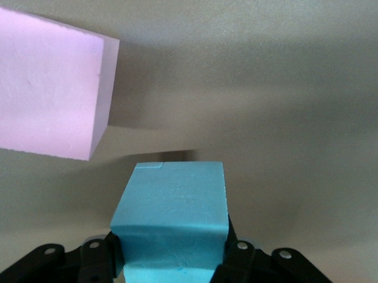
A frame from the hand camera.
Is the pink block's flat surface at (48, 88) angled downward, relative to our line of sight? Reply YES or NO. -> YES
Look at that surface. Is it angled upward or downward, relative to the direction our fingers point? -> down
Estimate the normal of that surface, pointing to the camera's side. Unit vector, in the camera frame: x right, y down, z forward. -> (0.19, 0.37, -0.91)
